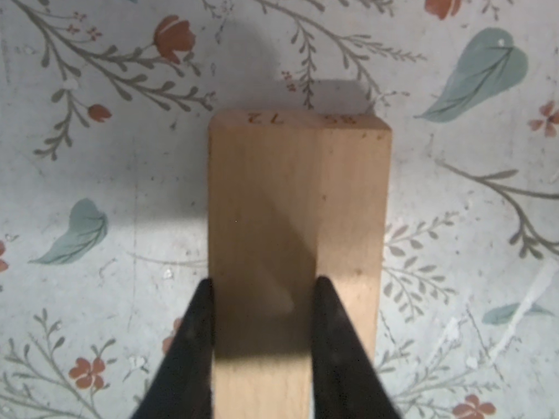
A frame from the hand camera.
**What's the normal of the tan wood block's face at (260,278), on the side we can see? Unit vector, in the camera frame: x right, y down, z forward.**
[0.09, 0.46, -0.88]

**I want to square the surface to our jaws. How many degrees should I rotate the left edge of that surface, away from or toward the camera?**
turn it 2 degrees away from the camera

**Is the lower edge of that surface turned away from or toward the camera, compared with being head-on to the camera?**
away from the camera

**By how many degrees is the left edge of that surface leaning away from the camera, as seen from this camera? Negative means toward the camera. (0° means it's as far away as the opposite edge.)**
-3

